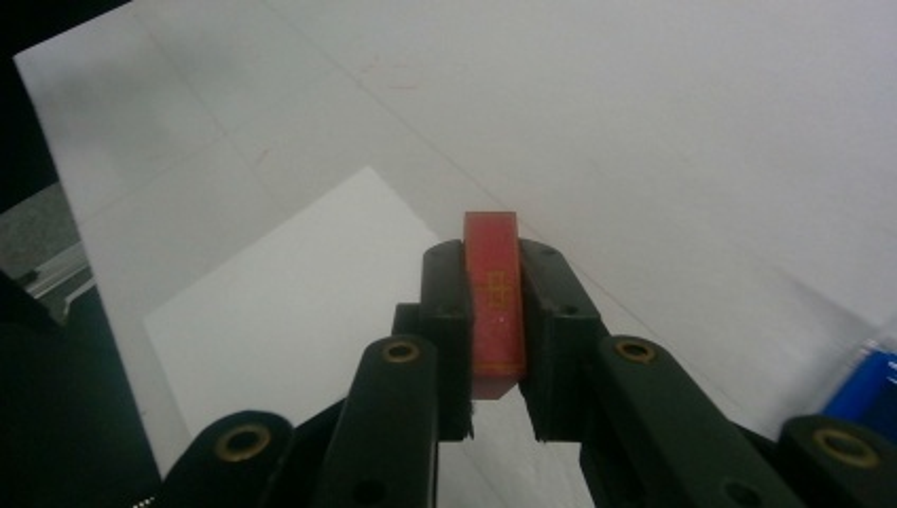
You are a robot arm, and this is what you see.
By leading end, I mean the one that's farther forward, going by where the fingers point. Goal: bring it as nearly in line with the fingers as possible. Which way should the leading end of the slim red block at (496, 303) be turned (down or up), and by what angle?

Turn it down by 42°

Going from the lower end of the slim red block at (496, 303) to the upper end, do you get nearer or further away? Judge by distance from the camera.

Further away

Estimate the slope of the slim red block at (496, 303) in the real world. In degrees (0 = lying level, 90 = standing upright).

1°

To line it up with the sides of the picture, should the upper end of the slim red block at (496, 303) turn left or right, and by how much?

Turn it right by 3°

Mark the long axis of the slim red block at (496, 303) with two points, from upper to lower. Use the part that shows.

(491, 211) and (501, 398)

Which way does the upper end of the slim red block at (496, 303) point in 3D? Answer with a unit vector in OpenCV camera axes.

[0.00, -0.86, 0.50]

